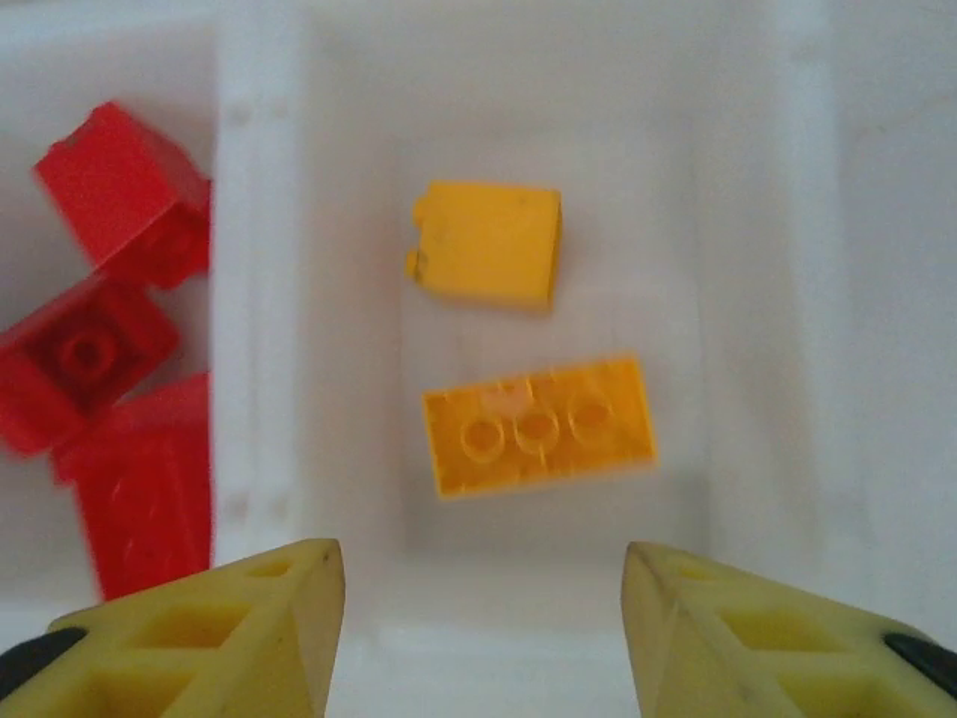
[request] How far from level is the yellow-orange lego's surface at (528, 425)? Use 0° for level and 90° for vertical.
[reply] 2°
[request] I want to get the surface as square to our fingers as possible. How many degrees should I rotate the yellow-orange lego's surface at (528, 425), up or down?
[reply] turn it down by 28°
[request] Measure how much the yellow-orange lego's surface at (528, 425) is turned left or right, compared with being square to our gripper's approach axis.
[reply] left by 8°
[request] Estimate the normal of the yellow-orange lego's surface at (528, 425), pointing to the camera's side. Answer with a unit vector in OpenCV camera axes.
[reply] [-0.13, -0.02, -0.99]
